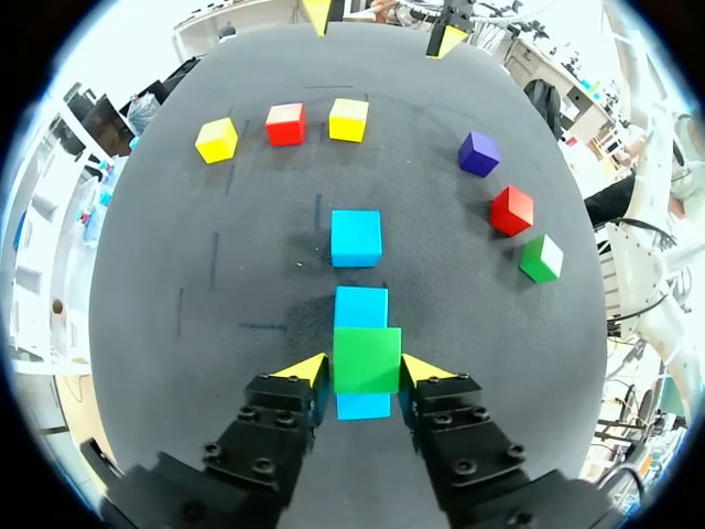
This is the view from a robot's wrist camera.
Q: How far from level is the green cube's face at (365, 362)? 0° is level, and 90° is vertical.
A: 3 degrees
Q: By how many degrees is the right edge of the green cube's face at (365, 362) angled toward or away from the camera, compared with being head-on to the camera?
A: away by 5 degrees
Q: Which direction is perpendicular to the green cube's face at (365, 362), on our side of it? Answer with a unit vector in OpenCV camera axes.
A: x=0.03, y=-0.22, z=-0.98
